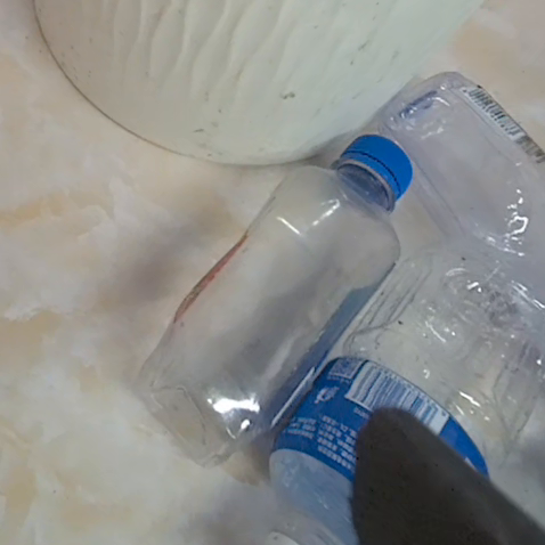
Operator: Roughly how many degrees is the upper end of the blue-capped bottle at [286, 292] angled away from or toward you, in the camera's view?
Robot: away by 32°
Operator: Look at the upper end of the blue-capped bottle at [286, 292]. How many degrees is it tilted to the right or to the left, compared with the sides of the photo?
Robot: right by 37°
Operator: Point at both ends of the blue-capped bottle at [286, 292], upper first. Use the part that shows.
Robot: [397, 145] and [175, 439]
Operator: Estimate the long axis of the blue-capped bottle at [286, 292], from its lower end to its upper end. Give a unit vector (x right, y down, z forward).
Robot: [0.55, -0.66, 0.51]
